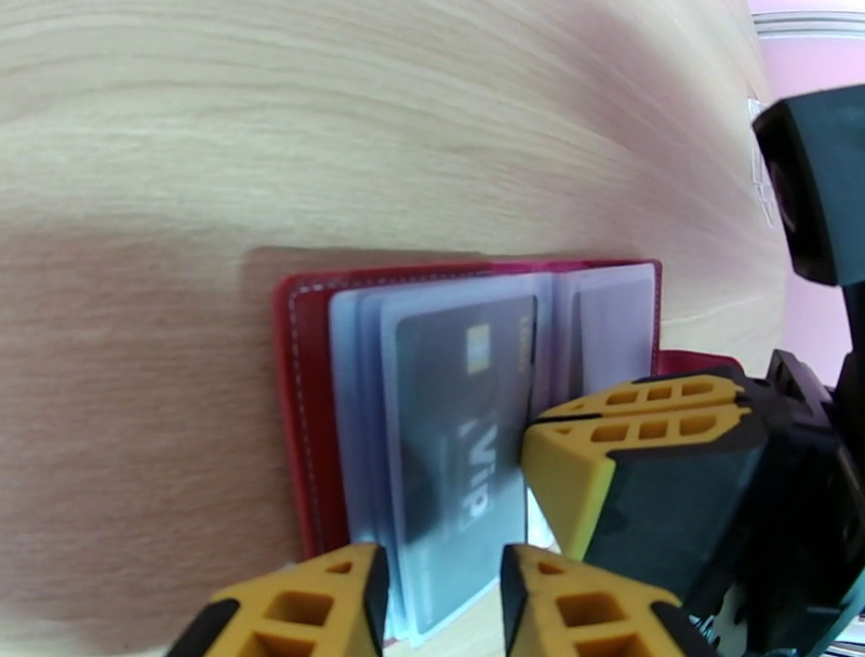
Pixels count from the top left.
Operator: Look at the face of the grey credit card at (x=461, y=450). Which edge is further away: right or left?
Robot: right
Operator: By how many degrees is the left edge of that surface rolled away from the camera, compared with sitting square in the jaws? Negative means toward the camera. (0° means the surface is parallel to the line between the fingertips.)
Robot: -43
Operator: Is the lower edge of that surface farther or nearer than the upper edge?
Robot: farther
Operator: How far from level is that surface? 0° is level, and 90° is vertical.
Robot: 6 degrees
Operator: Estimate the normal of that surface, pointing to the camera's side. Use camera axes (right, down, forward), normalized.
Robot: [0.68, 0.09, -0.73]
